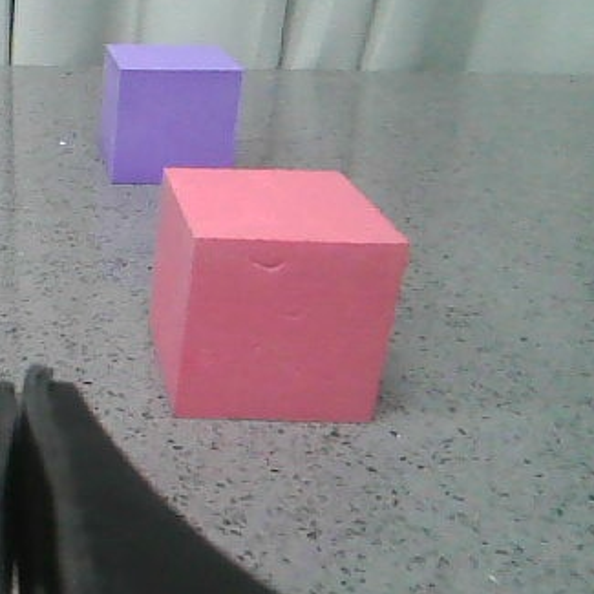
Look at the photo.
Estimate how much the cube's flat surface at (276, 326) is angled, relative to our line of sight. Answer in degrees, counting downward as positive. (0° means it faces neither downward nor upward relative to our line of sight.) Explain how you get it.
Normal (right, down, forward): [0.24, 0.46, -0.86]
Result: 30
